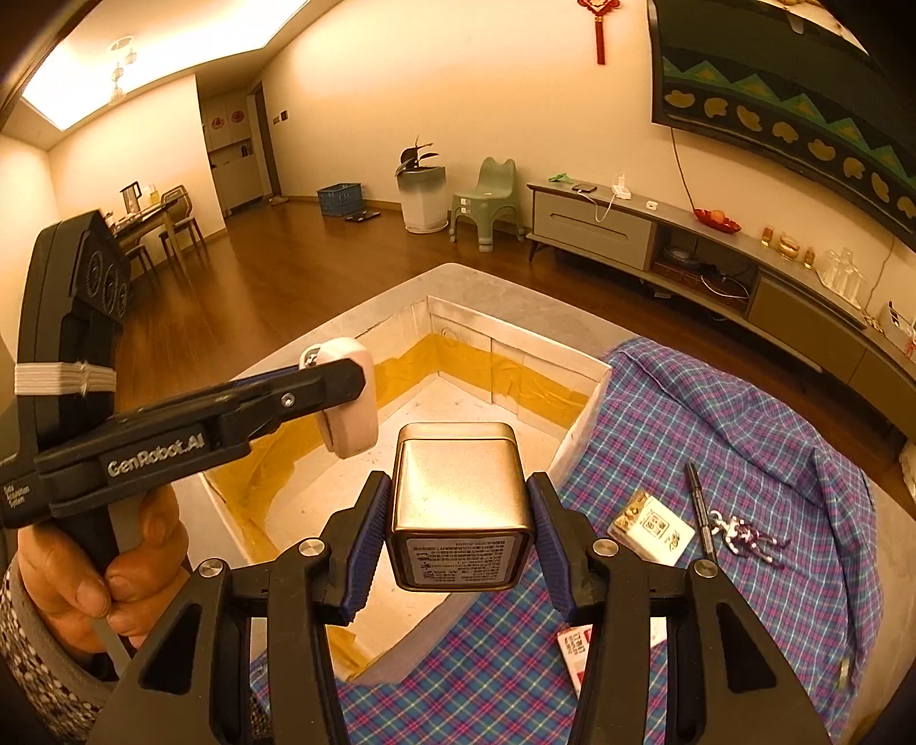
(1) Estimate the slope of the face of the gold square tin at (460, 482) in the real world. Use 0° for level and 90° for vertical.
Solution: 8 deg
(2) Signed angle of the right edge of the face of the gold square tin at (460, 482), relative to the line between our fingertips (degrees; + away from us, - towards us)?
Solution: 0
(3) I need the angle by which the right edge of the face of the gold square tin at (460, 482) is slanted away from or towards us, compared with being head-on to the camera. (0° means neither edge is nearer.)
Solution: 0 deg
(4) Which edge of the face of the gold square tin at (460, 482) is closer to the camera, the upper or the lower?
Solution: the lower edge
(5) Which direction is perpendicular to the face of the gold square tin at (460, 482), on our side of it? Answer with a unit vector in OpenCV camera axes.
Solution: x=0.00, y=-0.84, z=-0.54
